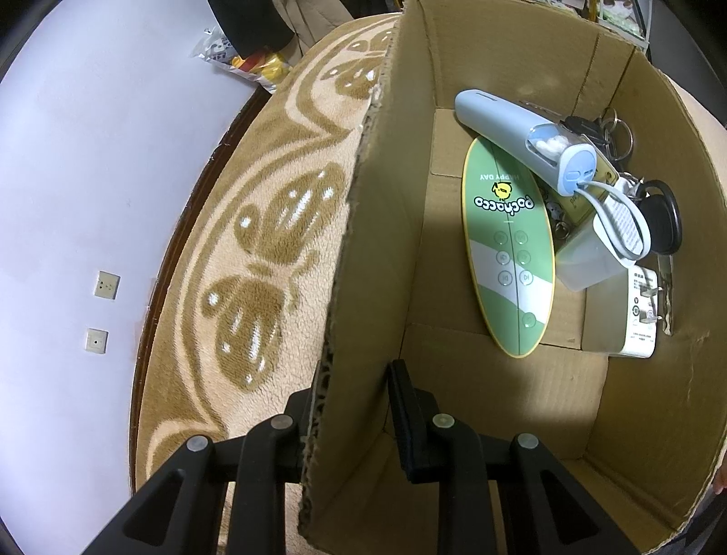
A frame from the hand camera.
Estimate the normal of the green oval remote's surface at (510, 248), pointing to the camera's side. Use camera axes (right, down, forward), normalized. [-0.33, -0.18, -0.92]
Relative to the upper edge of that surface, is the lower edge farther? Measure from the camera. no
